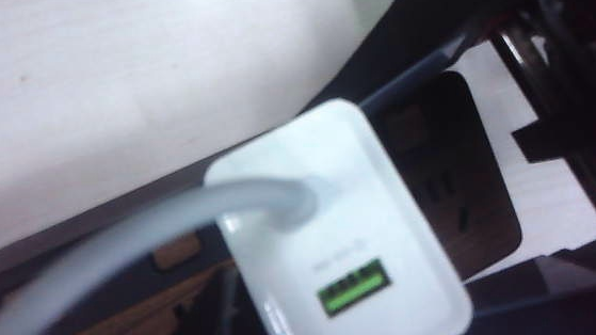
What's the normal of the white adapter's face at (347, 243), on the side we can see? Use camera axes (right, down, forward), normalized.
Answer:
x=0.05, y=-0.01, z=-1.00
